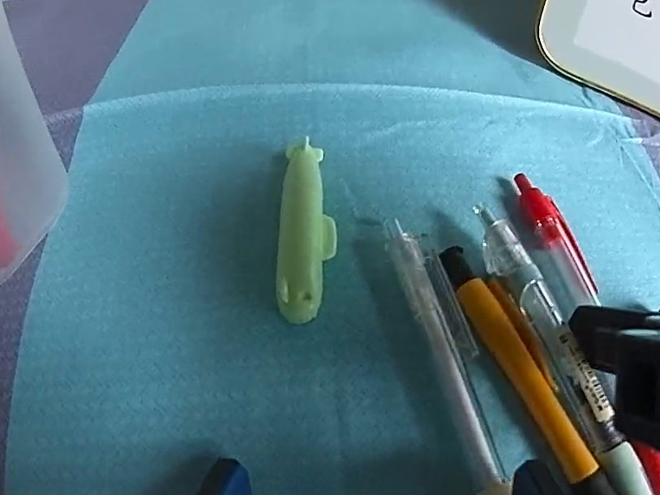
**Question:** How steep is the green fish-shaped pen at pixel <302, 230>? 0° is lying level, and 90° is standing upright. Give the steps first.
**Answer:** Ends: lower <301, 323>; upper <305, 138>
Axis, upper to lower (right, down, forward): (0.02, 0.81, -0.59)
Up: (0.04, -0.57, -0.82)
Result: 1 degree

